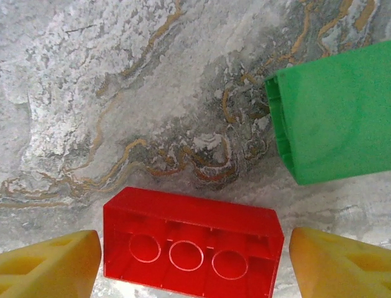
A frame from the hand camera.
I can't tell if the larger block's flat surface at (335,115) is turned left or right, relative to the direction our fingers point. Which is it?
left
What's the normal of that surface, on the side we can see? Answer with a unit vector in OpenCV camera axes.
x=-0.19, y=0.21, z=-0.96
